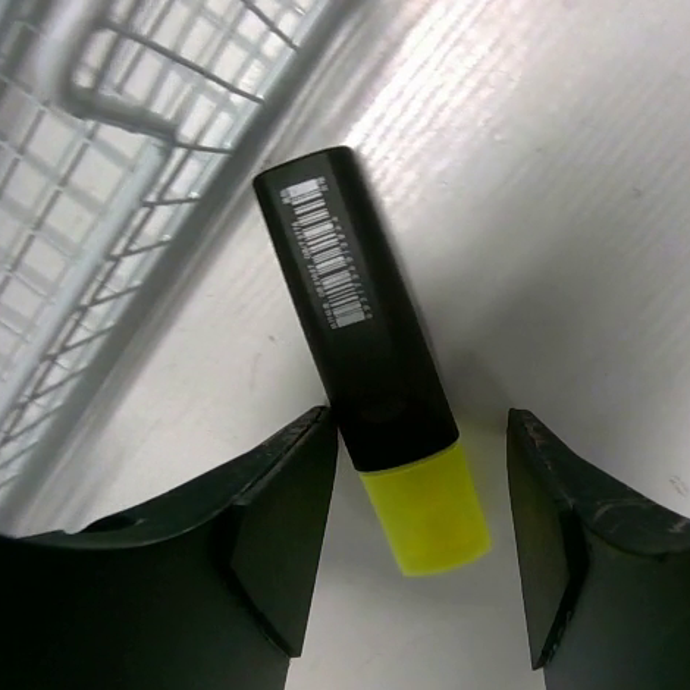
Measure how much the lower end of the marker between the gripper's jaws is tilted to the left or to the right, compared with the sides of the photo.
Right by 20 deg.
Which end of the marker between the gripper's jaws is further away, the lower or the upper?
Lower.
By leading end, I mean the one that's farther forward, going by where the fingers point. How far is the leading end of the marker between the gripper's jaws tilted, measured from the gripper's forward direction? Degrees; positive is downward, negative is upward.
-51
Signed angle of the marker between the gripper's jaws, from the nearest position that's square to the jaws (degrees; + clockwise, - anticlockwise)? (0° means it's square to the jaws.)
-24
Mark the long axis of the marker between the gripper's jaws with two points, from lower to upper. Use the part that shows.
455,569 and 303,156
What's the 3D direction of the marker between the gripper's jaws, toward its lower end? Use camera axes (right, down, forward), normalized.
x=0.35, y=0.93, z=0.11
